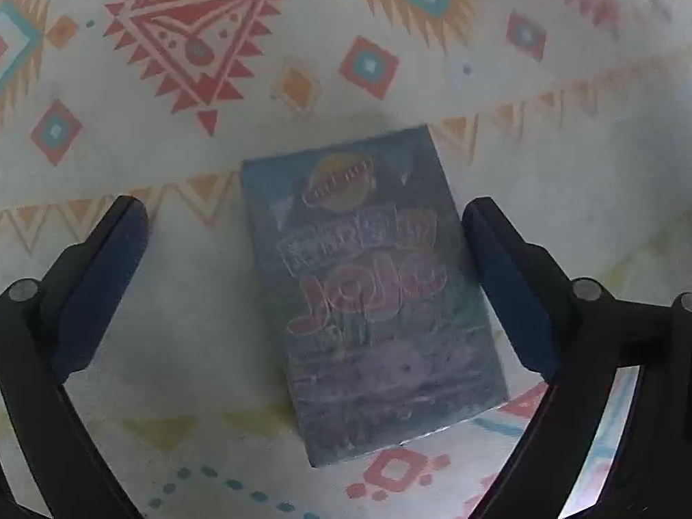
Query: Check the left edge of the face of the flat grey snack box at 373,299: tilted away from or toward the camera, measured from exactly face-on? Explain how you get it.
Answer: Normal (right, down, forward): [0.12, -0.14, -0.98]
Result: Toward.
